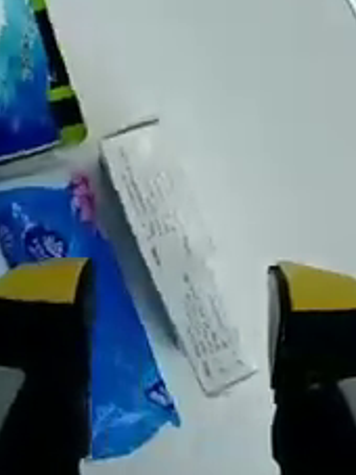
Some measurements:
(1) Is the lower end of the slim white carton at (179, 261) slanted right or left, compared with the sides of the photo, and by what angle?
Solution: right by 21°
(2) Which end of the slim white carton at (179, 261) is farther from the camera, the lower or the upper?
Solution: lower
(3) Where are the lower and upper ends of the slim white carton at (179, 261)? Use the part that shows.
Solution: (230, 390) and (132, 127)
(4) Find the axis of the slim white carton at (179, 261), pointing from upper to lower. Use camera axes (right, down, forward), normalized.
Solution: [0.33, 0.93, 0.13]
